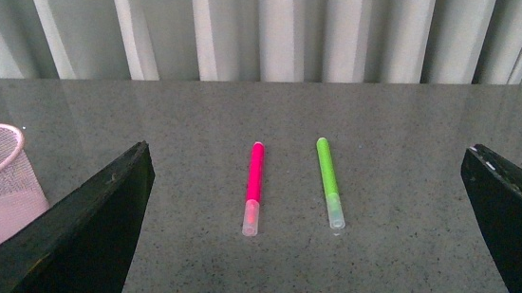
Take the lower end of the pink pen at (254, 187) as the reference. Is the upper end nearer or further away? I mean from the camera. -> further away
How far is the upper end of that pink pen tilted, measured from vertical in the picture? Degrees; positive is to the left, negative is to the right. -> -6
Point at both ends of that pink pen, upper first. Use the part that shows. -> (259, 141) and (248, 236)
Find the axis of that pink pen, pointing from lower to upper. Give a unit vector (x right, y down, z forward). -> x=0.07, y=-0.66, z=0.75
